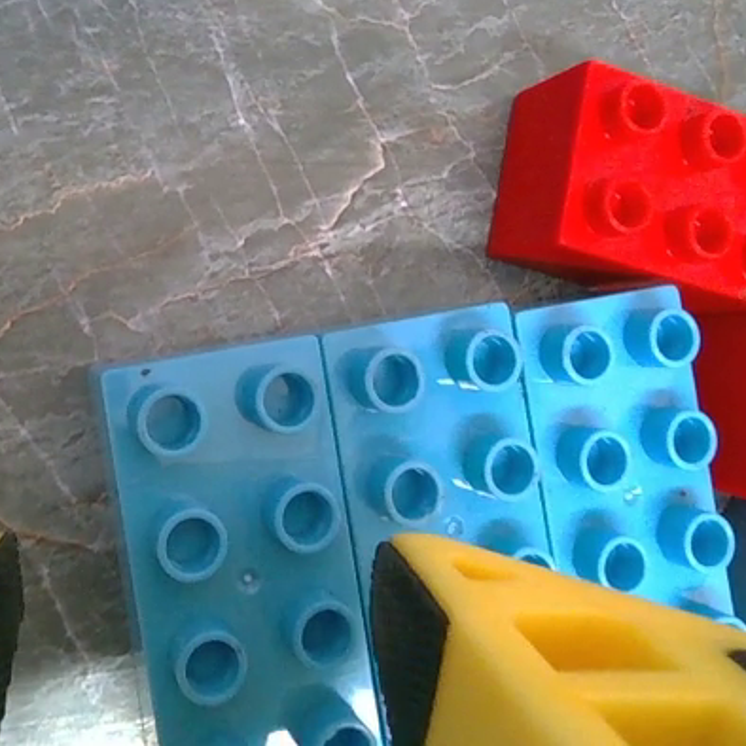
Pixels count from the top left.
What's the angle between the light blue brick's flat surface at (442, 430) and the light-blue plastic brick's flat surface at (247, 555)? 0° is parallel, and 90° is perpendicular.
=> 2°
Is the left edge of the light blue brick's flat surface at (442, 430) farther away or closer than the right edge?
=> Closer
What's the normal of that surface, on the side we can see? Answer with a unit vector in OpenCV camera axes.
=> x=0.44, y=0.05, z=-0.90
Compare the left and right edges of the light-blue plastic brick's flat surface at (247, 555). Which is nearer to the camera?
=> Left
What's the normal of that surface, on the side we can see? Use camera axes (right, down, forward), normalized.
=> x=0.46, y=0.02, z=-0.89
